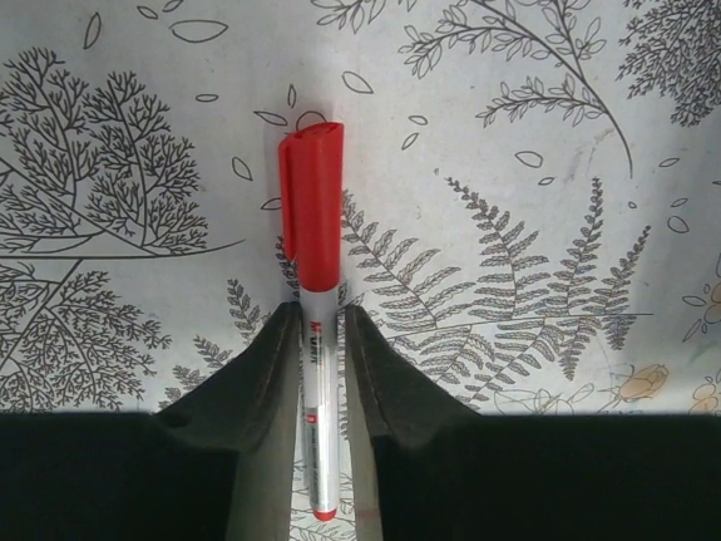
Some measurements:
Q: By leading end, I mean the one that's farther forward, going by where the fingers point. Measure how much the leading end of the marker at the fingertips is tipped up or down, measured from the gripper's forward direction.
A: 70° up.
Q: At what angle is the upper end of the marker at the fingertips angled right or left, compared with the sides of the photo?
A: 2° left.
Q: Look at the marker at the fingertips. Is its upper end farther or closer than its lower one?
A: Closer.
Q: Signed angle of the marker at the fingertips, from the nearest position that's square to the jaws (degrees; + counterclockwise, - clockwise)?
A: 1
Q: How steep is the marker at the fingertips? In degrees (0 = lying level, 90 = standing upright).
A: 0°.
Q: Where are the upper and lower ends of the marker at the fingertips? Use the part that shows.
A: 311,123 and 323,520
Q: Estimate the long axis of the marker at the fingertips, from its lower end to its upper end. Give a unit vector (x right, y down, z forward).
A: (0.02, -0.84, -0.54)
